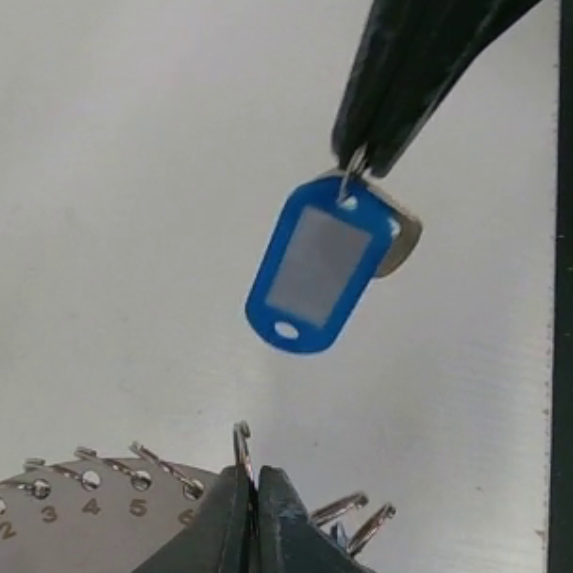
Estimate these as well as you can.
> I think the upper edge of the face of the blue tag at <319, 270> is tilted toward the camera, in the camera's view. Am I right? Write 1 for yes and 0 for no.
1
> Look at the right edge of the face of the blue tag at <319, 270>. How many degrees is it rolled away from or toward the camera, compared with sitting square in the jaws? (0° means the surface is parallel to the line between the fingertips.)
Toward the camera by 11 degrees
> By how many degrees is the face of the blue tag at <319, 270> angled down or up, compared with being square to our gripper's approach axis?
Up by 11 degrees
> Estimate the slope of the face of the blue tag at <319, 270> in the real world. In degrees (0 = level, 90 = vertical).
69 degrees
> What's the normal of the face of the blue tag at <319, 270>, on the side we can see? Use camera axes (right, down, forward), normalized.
(-0.17, 0.51, -0.84)
